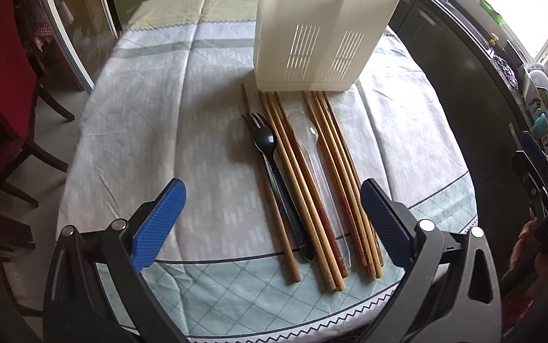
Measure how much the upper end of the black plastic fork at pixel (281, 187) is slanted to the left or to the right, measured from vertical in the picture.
21° left.
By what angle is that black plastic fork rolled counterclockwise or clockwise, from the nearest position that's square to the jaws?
25° CCW.
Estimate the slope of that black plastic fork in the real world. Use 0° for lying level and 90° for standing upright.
5°.
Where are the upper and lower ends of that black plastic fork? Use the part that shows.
(253, 112) and (309, 261)
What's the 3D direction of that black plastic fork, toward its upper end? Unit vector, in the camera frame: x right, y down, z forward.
x=-0.34, y=-0.93, z=0.15
